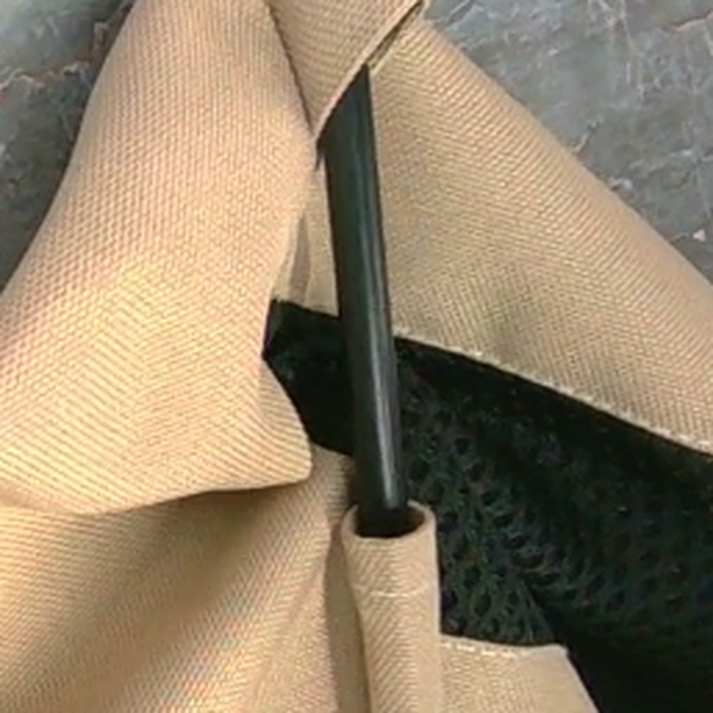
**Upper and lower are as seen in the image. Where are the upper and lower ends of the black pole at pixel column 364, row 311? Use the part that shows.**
column 340, row 75 and column 387, row 537

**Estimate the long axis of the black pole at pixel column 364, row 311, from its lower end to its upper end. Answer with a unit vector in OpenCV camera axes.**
x=-0.12, y=-0.99, z=-0.05

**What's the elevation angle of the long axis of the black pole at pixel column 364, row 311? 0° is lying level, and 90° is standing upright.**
11°

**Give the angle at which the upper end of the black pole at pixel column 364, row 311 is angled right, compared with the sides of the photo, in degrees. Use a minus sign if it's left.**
-6

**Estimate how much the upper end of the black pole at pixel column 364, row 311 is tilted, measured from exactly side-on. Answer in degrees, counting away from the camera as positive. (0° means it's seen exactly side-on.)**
-1

